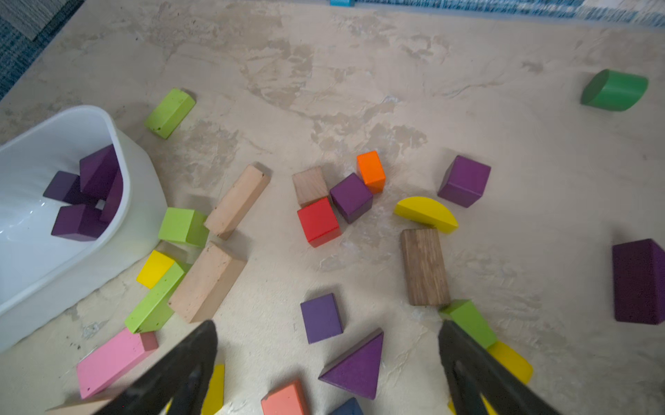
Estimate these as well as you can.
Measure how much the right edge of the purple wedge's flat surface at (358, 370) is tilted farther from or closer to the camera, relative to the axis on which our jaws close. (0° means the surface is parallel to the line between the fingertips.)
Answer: Closer by 8°
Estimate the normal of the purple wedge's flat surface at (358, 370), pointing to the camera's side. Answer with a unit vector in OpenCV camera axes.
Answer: [-0.14, -0.32, -0.94]
